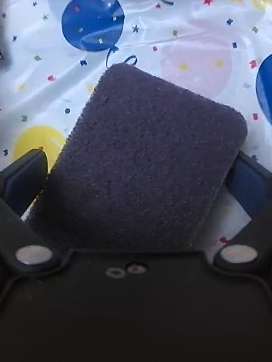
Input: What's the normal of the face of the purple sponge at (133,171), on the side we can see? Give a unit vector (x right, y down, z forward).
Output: x=-0.09, y=-0.01, z=-1.00
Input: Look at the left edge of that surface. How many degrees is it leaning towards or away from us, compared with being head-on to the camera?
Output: Away by 6°.
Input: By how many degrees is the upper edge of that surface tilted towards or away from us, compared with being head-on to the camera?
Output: Away by 2°.
